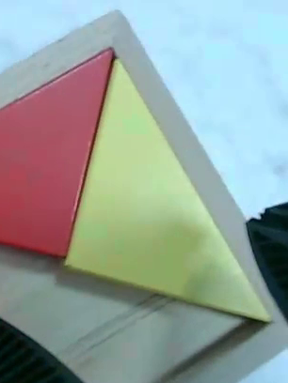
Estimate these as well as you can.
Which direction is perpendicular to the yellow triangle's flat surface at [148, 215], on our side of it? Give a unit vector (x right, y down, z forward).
[0.42, -0.07, -0.91]
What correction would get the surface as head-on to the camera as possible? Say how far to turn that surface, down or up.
turn it 1 degree down
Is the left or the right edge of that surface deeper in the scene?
the right edge
